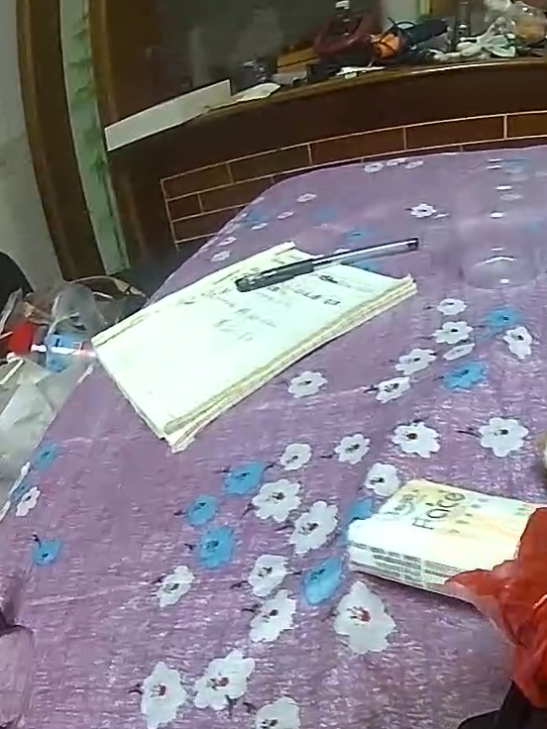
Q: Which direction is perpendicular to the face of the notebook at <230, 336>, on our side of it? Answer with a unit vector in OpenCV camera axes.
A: [-0.25, -0.84, -0.47]
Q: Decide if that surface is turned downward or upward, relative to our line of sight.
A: Up
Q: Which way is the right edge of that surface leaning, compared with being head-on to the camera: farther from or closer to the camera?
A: Closer
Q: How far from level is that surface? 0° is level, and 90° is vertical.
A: 3 degrees
